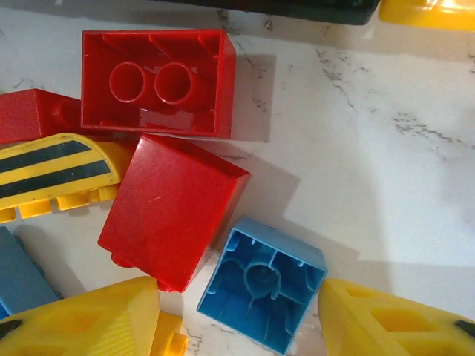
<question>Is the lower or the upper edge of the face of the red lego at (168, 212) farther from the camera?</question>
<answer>lower</answer>
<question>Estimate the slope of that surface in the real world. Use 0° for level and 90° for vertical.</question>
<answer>1°</answer>
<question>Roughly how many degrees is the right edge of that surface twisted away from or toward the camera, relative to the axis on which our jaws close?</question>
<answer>10° toward</answer>
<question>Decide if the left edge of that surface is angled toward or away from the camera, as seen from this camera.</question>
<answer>away</answer>
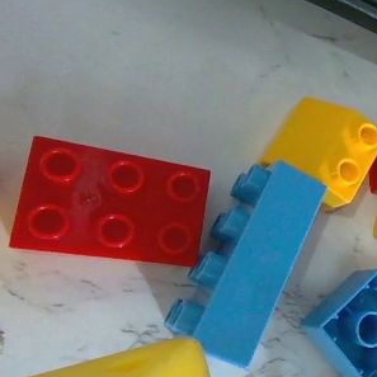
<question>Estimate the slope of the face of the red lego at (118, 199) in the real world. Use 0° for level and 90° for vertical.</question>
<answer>2°</answer>
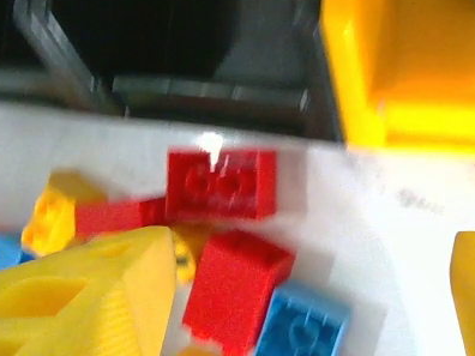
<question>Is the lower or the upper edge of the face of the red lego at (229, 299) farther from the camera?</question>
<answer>lower</answer>
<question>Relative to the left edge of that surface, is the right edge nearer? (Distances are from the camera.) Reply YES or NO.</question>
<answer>YES</answer>
